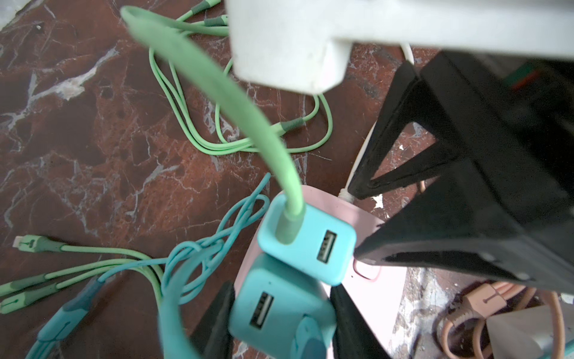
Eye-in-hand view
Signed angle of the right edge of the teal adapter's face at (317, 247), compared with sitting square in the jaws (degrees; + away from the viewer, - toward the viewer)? 1
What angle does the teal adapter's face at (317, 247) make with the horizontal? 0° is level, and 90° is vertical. 3°
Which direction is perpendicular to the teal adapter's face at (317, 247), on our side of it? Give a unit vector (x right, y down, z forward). (0.03, -0.29, -0.96)
